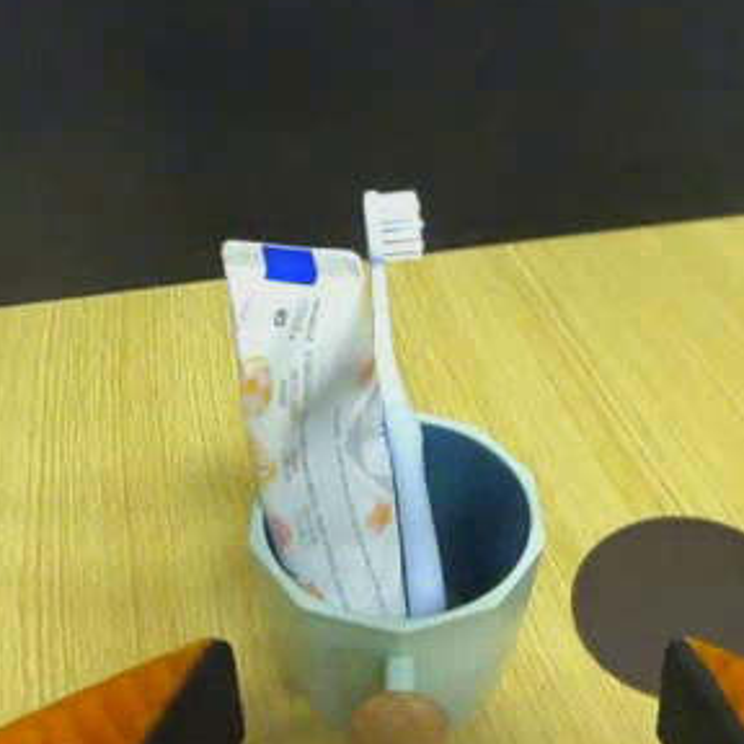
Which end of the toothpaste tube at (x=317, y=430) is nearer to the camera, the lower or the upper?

Upper

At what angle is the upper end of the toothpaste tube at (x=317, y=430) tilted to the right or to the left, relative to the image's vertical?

Left by 10°

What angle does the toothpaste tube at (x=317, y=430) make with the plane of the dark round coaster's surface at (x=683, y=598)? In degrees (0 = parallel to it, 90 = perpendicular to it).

62°

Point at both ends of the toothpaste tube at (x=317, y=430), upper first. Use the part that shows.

(x=287, y=234) and (x=353, y=626)

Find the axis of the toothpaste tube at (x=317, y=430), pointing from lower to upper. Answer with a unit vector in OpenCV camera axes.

(-0.11, -0.94, -0.31)

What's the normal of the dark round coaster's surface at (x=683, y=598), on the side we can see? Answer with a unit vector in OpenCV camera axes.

(0.00, -0.70, -0.72)

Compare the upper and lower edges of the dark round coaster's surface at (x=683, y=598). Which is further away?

Upper

